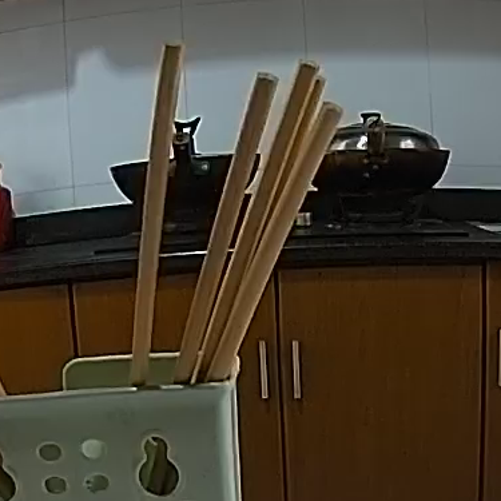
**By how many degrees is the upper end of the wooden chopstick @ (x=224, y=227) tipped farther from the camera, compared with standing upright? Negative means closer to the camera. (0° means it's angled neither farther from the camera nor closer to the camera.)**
-22

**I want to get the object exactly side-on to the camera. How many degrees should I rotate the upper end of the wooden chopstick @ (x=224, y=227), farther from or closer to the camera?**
turn it 23 deg farther from the camera

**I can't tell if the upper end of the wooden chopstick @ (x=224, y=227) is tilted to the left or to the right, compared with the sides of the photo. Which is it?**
right

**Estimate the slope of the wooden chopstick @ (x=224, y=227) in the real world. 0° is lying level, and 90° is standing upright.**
63 deg

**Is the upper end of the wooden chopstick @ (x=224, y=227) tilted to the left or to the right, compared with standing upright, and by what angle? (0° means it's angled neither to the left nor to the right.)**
18 deg right

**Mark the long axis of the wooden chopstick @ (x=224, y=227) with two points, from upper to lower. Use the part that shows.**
(x=270, y=74) and (x=182, y=383)

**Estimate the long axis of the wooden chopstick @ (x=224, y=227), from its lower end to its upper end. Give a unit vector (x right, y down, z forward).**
(0.26, -0.88, -0.40)

